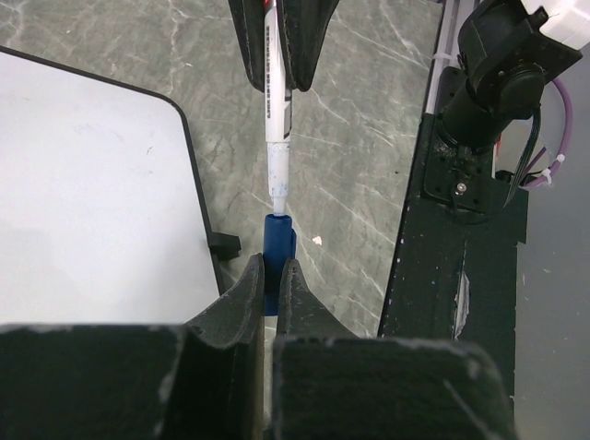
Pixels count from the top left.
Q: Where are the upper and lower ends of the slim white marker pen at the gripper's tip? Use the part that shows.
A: (272,0) and (280,215)
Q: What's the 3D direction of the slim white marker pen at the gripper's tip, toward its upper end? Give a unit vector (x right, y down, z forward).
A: x=-0.02, y=-0.95, z=-0.33
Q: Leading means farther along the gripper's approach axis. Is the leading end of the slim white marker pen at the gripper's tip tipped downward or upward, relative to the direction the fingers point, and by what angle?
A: 59° up
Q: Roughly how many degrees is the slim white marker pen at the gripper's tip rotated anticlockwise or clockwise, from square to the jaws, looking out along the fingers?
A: 2° anticlockwise
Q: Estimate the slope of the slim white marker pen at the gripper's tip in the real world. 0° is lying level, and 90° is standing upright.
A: 45°
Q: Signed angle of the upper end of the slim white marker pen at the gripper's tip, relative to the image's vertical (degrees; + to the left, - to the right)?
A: 2
